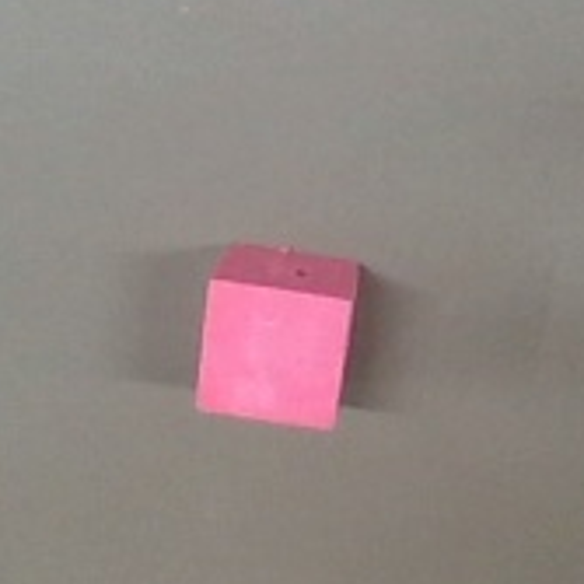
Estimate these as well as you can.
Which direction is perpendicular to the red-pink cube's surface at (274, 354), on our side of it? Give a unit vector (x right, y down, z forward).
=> x=-0.10, y=0.27, z=-0.96
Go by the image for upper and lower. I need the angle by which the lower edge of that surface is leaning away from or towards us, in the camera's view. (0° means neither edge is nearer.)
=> Away from us by 18°.
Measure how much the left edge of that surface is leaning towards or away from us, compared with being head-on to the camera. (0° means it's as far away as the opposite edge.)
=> Away from us by 6°.
